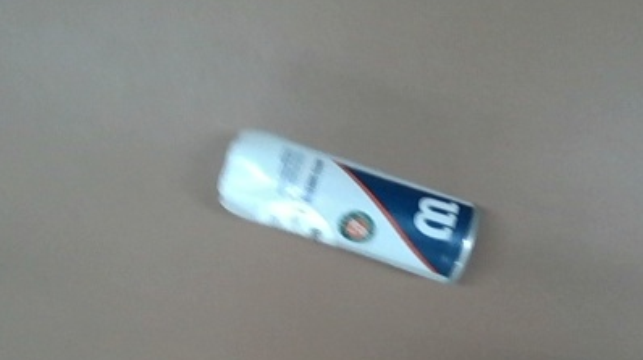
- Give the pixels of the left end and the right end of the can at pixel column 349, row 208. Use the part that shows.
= column 224, row 165 and column 471, row 250
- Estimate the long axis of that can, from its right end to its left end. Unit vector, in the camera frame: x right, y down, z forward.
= [-0.94, -0.31, 0.11]
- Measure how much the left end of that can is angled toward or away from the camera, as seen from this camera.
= Away by 3 degrees
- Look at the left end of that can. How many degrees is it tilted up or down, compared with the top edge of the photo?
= Up by 19 degrees
